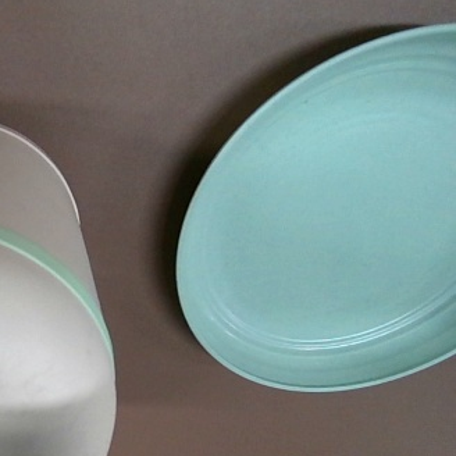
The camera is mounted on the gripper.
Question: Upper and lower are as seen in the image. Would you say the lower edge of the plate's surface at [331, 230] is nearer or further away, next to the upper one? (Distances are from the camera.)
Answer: further away

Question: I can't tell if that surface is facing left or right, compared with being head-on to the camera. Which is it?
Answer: right

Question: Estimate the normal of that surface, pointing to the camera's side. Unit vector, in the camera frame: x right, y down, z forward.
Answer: (0.32, 0.40, -0.86)

